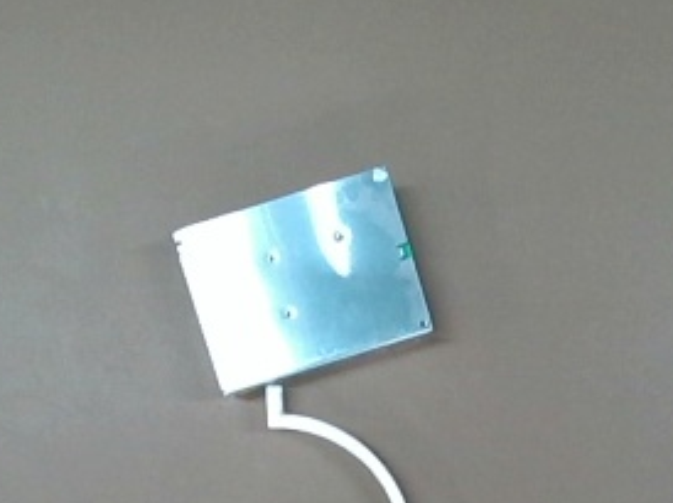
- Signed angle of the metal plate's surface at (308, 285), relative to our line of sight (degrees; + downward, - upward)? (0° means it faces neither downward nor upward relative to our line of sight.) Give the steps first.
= Normal (right, down, forward): [-0.03, -0.17, -0.98]
Result: -8
